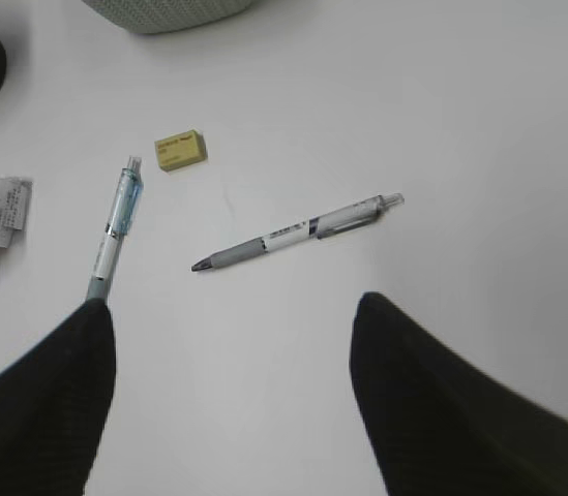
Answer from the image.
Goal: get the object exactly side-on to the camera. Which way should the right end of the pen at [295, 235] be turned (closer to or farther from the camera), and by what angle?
Turn it farther from the camera by 4 degrees
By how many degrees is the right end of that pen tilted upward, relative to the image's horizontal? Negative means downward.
18
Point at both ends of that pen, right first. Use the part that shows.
[404, 199] and [191, 269]
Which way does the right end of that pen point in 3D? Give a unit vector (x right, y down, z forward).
[0.95, -0.31, -0.09]
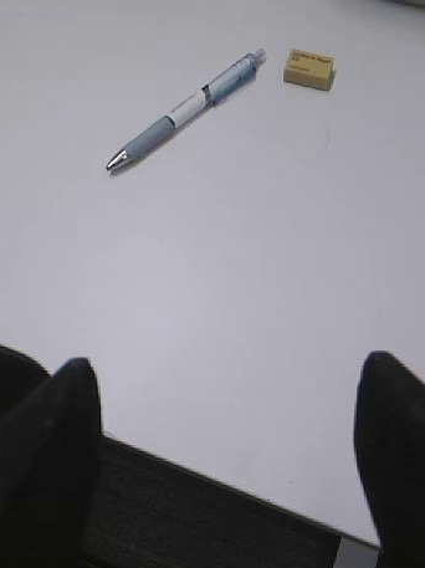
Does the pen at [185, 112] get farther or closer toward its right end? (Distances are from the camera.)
Farther
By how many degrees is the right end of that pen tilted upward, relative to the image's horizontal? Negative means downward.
36
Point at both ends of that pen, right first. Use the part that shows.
[266, 53] and [107, 170]
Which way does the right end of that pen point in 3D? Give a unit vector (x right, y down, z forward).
[0.70, -0.63, 0.34]
